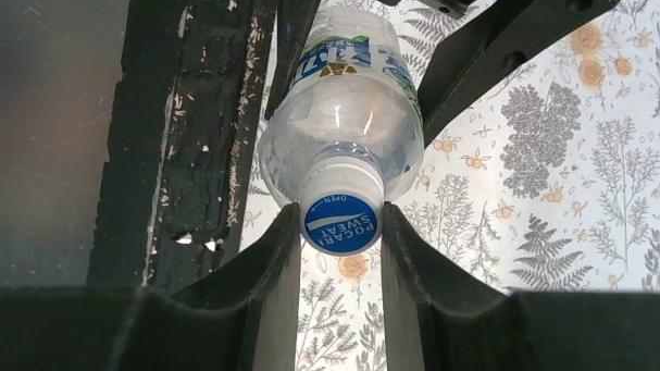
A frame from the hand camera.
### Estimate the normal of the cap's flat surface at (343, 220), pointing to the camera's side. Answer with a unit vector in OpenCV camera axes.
x=0.01, y=0.50, z=-0.87

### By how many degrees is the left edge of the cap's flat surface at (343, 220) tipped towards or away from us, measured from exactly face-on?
Towards us by 2 degrees.

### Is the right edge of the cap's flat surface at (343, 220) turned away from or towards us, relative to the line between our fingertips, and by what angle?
Away from us by 3 degrees.

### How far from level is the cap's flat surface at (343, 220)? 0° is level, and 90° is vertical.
29 degrees.

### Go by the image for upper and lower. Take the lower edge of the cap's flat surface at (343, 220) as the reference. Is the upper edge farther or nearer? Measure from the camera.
Nearer.

